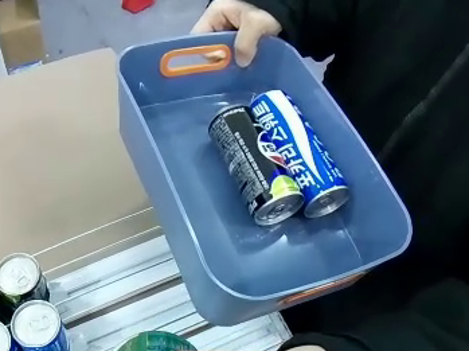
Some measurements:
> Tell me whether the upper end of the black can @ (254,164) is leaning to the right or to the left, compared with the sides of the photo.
left
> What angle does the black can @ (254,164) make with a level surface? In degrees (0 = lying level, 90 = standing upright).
4 deg
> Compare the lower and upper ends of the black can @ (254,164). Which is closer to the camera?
lower
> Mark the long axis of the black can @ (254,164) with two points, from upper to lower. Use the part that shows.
(222,110) and (285,219)
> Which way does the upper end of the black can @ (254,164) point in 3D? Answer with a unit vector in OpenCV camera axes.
[-0.42, -0.79, 0.45]
